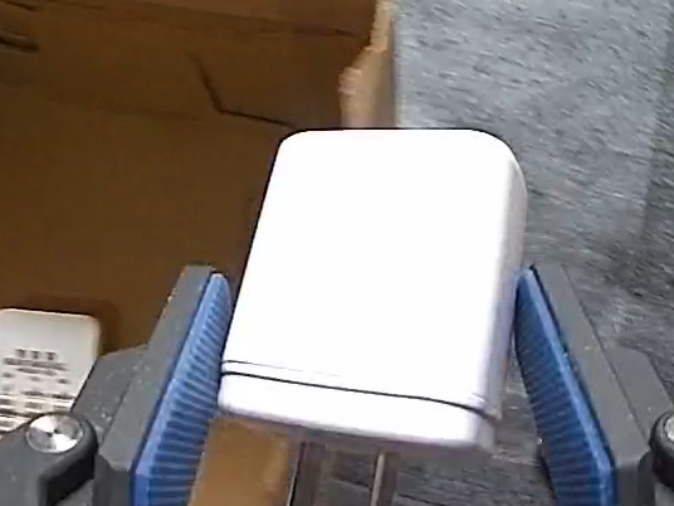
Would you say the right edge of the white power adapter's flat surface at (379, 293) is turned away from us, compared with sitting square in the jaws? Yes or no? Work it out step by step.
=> Normal (right, down, forward): (-0.24, -0.33, -0.91)
Line between the fingertips: (1.00, 0.01, -0.05)
Result: no
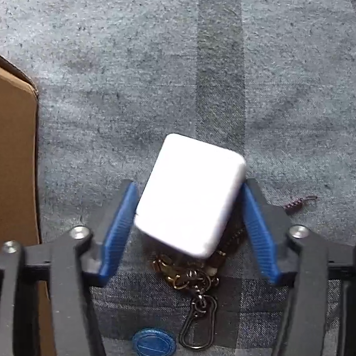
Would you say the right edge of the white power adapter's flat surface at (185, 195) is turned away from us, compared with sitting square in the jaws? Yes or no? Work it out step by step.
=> Normal (right, down, forward): (-0.25, -0.14, -0.96)
Line between the fingertips: (1.00, 0.01, -0.05)
Result: no
